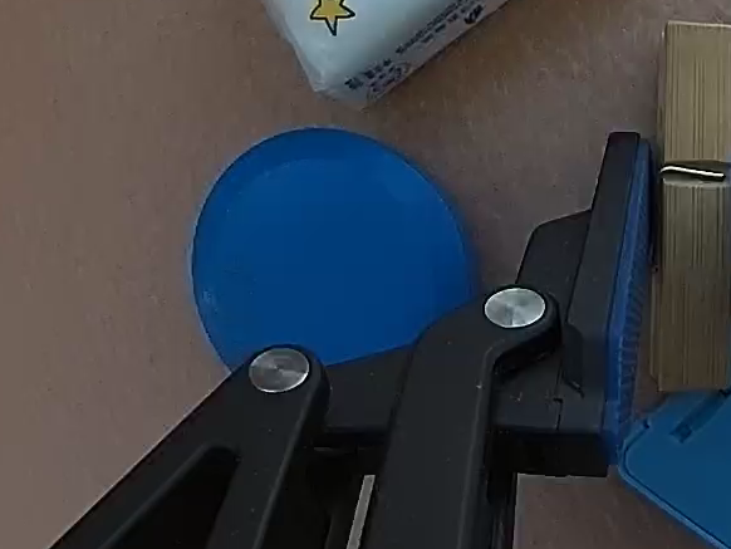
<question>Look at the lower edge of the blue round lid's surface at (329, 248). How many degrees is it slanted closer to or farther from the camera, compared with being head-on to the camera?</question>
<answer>1 degree farther</answer>
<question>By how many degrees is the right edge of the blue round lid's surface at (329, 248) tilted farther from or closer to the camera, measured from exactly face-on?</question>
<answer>19 degrees closer</answer>
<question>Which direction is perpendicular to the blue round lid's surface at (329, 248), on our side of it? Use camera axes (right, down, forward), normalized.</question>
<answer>[-0.28, 0.05, -0.96]</answer>
